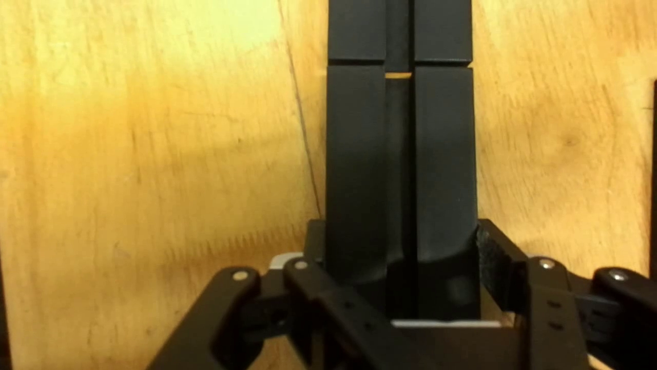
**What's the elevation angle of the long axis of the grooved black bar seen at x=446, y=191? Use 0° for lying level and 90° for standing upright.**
1°

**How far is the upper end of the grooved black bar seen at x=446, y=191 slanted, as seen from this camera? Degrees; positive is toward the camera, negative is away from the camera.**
-6

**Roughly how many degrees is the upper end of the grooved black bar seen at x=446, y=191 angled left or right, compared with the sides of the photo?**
1° left

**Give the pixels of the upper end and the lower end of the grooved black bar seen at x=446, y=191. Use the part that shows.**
x=444, y=63 and x=449, y=320

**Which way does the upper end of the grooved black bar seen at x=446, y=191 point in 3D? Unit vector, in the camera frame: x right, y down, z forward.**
x=0.02, y=-0.99, z=0.11

